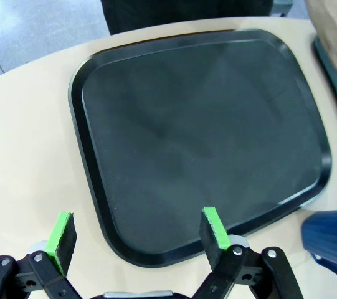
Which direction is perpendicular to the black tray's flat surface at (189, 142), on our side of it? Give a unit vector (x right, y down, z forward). x=0.17, y=-0.16, z=-0.97
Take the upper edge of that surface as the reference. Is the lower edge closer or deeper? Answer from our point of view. Closer.
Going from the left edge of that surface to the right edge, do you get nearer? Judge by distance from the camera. No.
